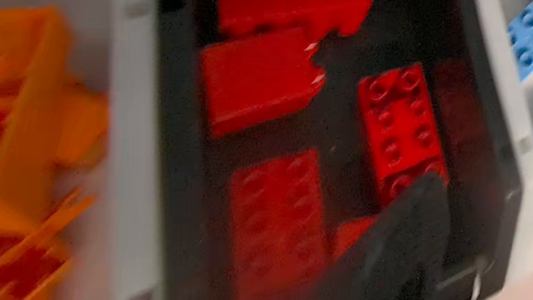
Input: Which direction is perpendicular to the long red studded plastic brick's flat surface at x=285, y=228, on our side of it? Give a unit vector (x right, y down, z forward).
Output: (-0.16, -0.11, -0.98)
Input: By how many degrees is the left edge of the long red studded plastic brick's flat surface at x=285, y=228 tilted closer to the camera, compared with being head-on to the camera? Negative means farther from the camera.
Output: -7
